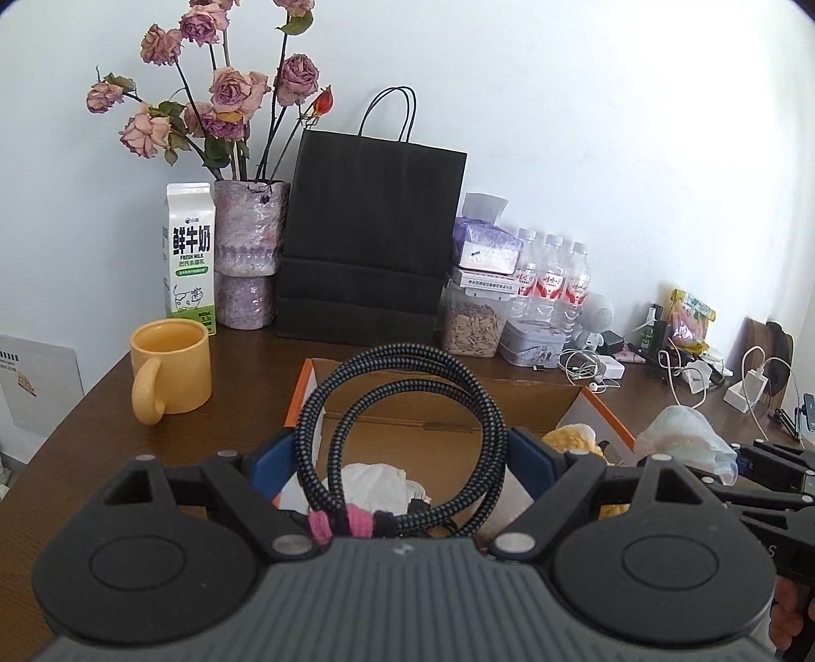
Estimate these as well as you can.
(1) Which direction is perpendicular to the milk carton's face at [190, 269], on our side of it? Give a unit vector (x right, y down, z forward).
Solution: [0.69, 0.34, -0.64]
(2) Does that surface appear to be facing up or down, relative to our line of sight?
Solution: Down.
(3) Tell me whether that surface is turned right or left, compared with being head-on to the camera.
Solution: Right.
